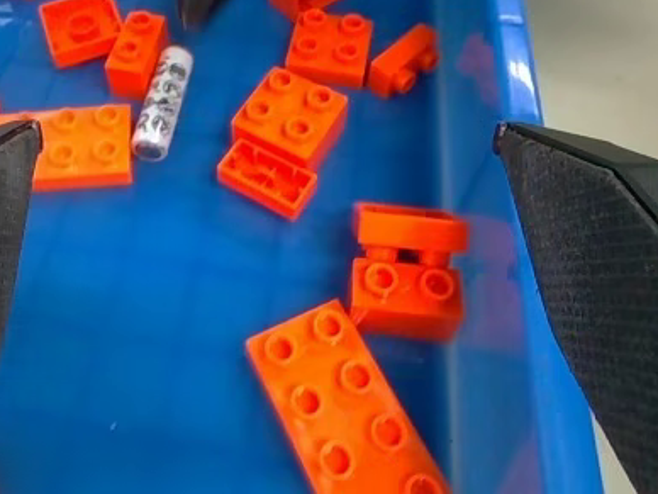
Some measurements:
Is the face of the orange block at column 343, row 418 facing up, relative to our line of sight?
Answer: Yes.
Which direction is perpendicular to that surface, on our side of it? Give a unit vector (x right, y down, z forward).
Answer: x=0.08, y=-0.47, z=-0.88
